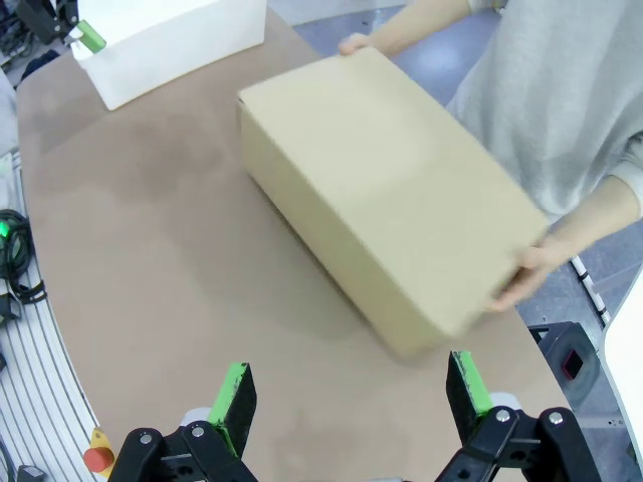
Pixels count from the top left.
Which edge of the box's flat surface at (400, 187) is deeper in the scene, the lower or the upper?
The upper edge.
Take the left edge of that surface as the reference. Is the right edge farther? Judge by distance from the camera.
Yes.
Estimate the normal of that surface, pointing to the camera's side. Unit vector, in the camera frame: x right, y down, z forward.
[0.08, -0.37, -0.93]
